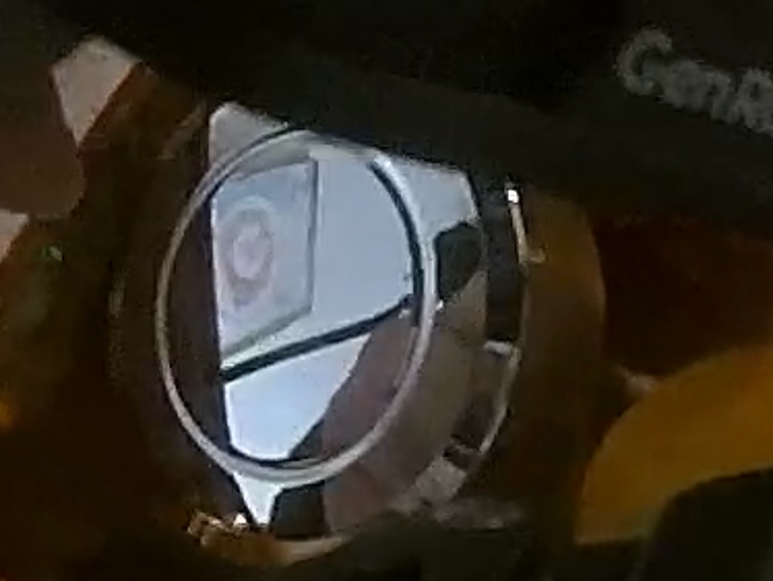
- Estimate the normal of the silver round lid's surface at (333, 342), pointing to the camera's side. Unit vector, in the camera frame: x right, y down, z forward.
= (-0.51, -0.20, -0.84)
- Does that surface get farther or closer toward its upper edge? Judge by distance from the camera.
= Farther
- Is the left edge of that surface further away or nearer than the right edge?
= Further away
